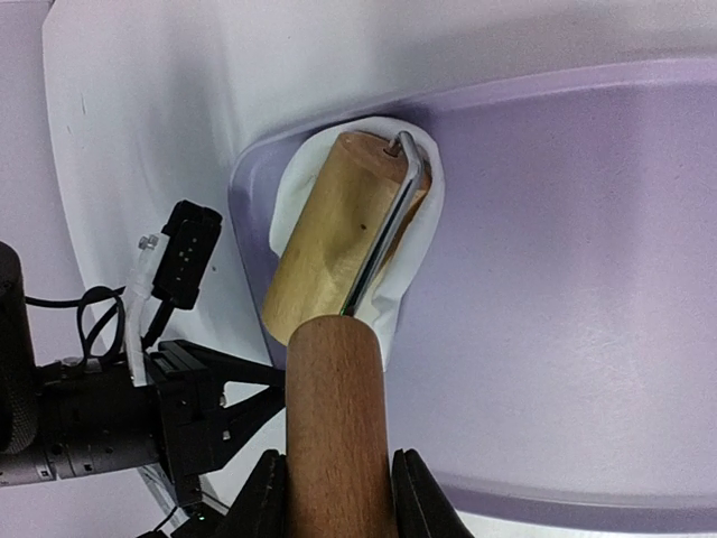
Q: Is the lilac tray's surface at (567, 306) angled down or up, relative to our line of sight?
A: down
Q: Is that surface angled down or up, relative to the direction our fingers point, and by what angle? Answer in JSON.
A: {"direction": "up", "degrees": 5}
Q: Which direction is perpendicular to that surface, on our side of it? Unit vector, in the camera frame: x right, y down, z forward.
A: x=-0.49, y=0.32, z=-0.81
